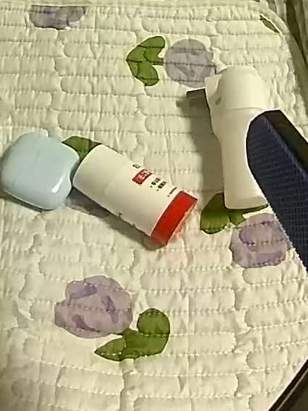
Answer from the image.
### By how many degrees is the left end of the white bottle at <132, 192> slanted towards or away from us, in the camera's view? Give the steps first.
Ends: left <81, 160>; right <183, 223>
Axis, right to left (right, down, forward): [-0.83, -0.54, 0.14]
Result: away by 12°

